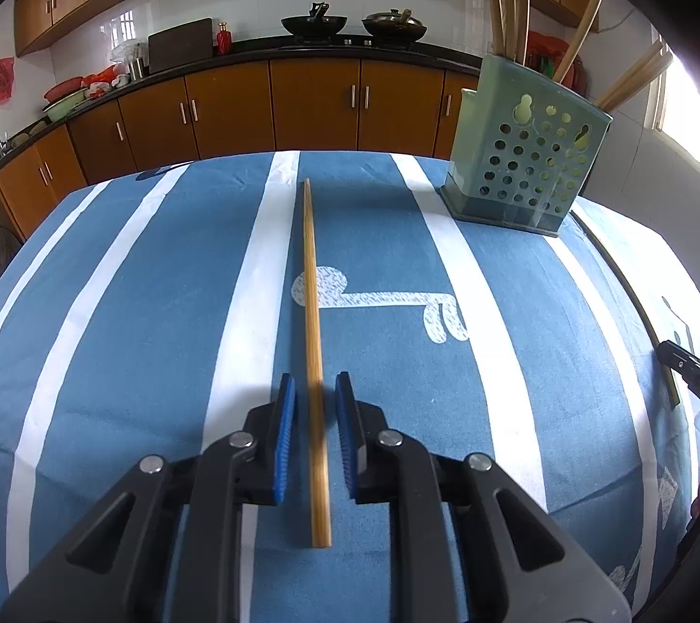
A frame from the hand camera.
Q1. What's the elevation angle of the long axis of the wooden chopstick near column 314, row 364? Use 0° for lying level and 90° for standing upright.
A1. 0°

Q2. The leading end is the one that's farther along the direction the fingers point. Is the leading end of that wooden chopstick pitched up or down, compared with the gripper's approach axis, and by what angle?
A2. up by 37°

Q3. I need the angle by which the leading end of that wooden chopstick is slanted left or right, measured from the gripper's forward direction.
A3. left by 2°

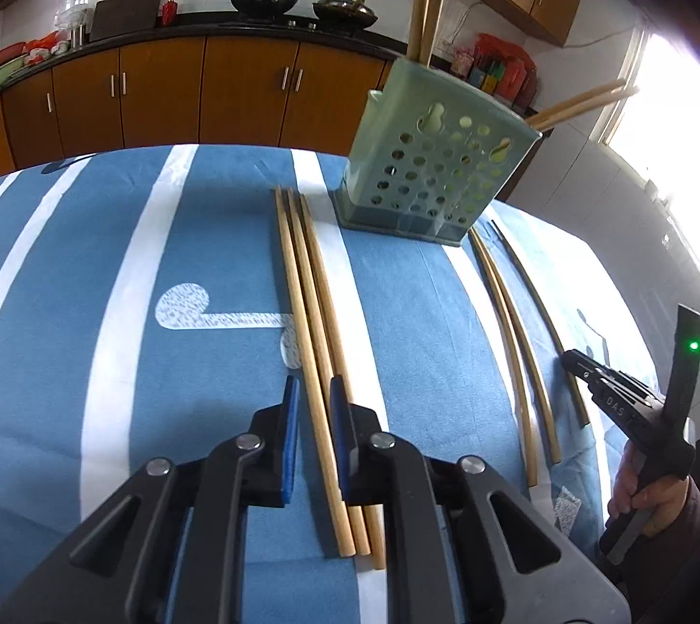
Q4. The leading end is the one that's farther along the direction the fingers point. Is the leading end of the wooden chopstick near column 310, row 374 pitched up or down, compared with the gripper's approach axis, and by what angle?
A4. up by 42°

